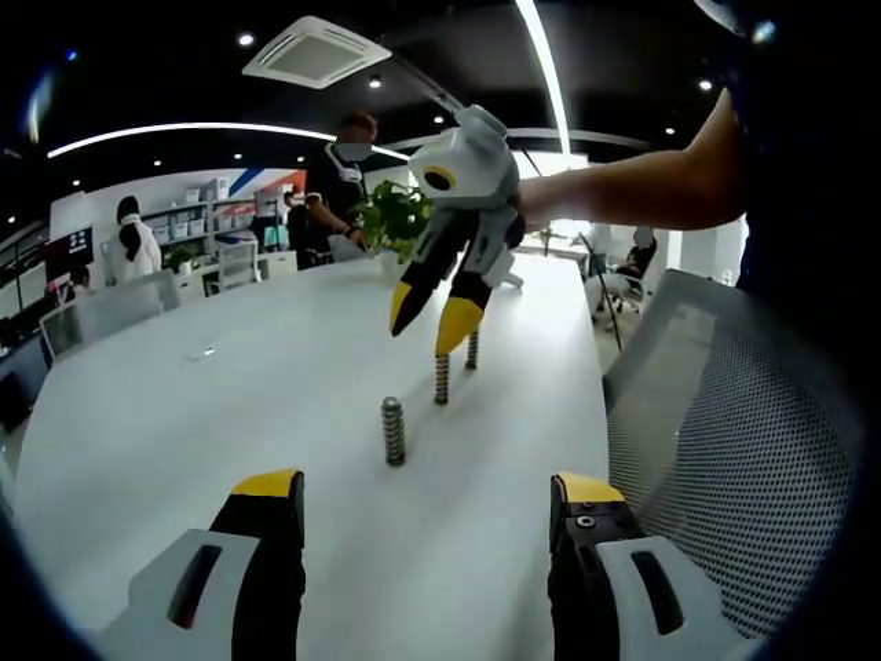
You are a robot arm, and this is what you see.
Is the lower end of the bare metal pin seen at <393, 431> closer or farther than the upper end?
farther
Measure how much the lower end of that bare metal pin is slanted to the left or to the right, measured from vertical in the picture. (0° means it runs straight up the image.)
4 deg to the right
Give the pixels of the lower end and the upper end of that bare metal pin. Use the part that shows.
<396, 466> and <391, 396>
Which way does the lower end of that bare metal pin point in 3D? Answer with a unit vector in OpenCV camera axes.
[-0.04, 0.94, 0.35]
